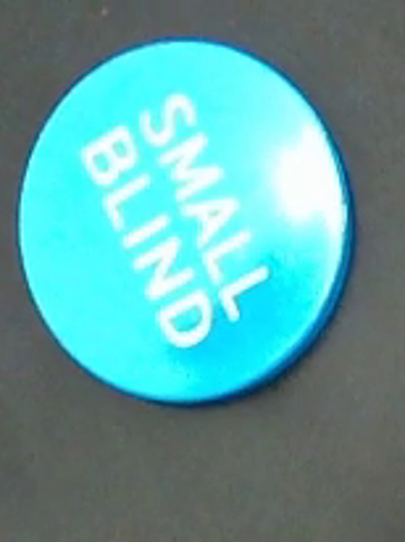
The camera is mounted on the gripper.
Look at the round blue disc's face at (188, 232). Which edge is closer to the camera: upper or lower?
the lower edge
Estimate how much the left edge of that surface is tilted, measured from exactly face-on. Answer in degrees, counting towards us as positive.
-20
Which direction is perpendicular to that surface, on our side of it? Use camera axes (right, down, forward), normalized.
(-0.32, -0.16, -0.93)
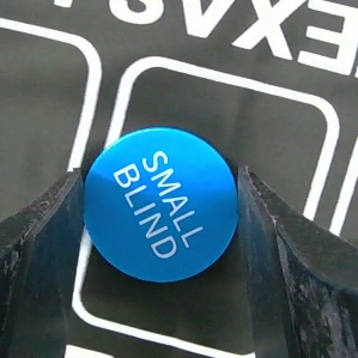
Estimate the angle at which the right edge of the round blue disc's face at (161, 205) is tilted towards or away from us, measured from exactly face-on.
towards us by 3°
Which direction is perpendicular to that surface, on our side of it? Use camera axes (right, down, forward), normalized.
(-0.02, 0.16, -0.99)
